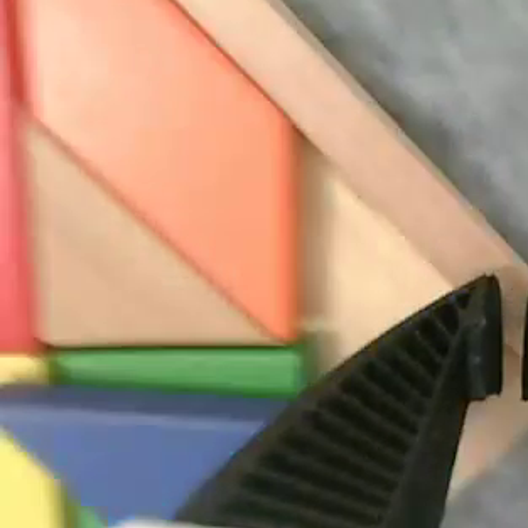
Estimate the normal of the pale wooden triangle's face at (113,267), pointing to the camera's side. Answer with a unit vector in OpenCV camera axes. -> x=-0.16, y=0.32, z=-0.93
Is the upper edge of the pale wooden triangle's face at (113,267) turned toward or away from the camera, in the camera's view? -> Toward.
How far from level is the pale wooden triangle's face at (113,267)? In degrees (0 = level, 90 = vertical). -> 1 deg.
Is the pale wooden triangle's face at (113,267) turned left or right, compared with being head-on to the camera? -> Left.
